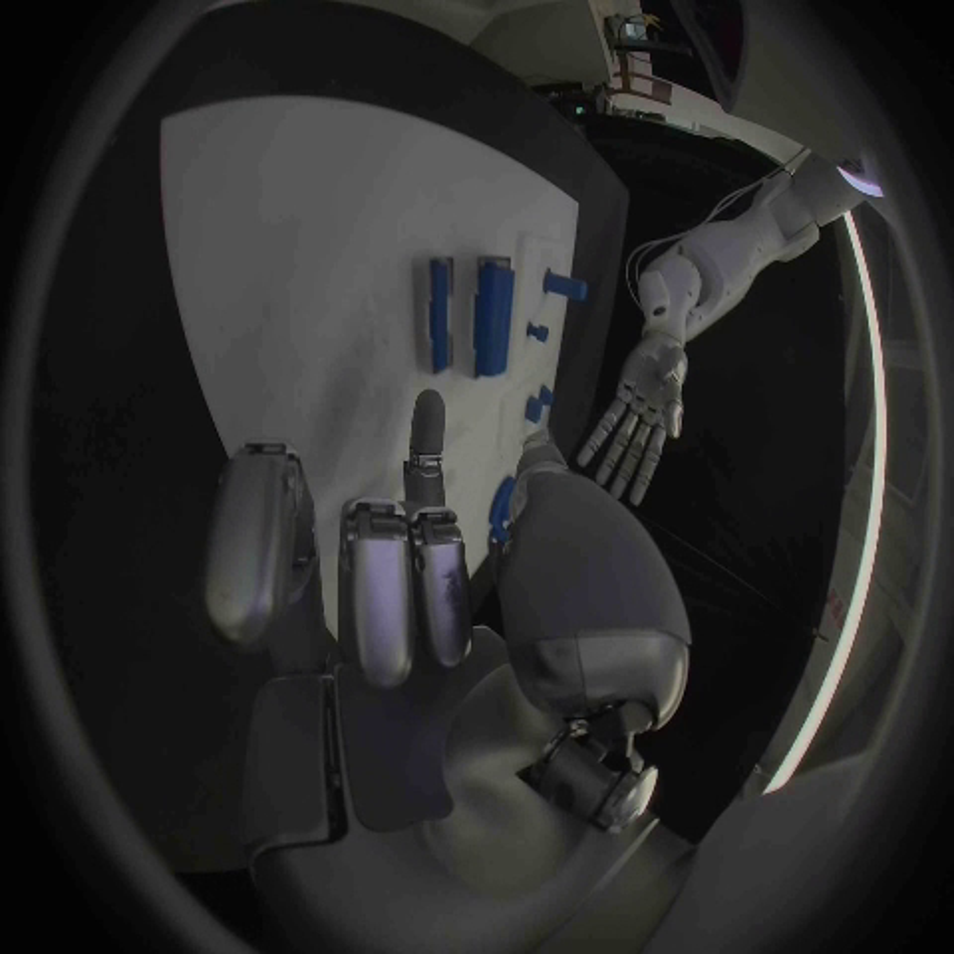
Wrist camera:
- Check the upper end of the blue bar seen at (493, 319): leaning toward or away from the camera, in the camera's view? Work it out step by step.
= Ends: upper (496, 262); lower (489, 375)
Axis, lower to upper (right, down, forward): [0.05, -0.72, -0.69]
Result: Toward the camera
